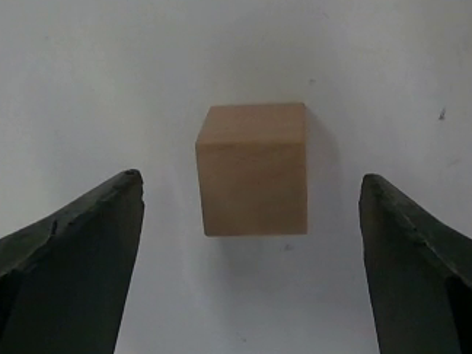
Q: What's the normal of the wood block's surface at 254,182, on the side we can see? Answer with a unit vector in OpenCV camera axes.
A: x=-0.09, y=0.46, z=-0.89
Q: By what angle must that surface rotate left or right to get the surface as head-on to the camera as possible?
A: Turn it right by 4°.
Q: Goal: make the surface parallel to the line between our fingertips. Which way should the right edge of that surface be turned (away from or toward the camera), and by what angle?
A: Turn it away from the camera by 2°.
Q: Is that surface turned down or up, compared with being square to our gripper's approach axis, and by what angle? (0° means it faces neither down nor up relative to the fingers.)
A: Up by 29°.
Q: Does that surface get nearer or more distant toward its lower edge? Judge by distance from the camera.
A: More distant.
